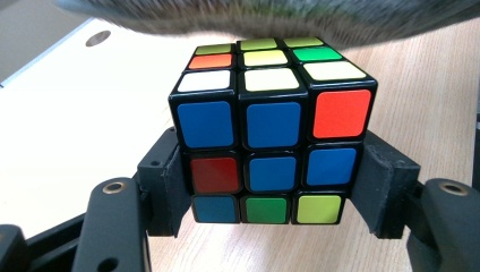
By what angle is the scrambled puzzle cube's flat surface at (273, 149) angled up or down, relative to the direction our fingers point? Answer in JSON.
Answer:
{"direction": "down", "degrees": 11}
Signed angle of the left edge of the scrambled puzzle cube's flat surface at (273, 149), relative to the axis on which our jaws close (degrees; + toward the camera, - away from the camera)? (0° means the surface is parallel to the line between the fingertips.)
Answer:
-1
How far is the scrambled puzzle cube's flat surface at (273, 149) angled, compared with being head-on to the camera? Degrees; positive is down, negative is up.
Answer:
33
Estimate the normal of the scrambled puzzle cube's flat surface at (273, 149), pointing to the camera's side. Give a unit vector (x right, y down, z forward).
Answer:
(-0.02, 0.50, -0.87)
